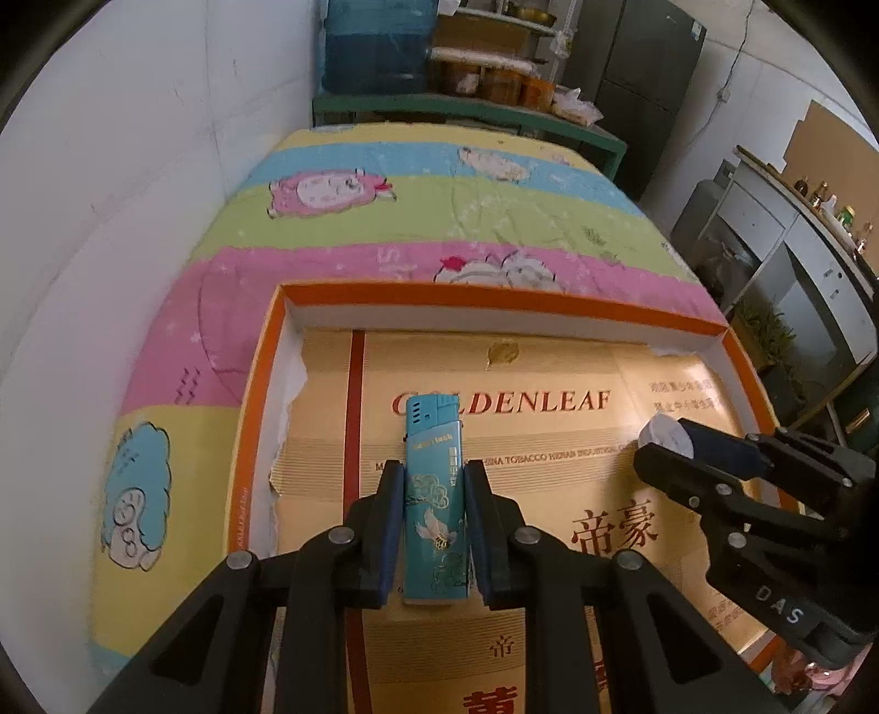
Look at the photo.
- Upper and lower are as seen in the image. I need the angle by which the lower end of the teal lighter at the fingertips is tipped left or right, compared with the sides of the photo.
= 0 degrees
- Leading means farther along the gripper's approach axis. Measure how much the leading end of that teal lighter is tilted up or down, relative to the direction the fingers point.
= 40 degrees up
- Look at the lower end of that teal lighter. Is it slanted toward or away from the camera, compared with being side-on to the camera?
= toward
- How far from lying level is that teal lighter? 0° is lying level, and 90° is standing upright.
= 2 degrees
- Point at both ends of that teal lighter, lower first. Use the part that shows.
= [434, 603] and [434, 394]
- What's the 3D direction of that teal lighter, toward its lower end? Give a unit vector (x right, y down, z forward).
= x=0.01, y=0.77, z=-0.63
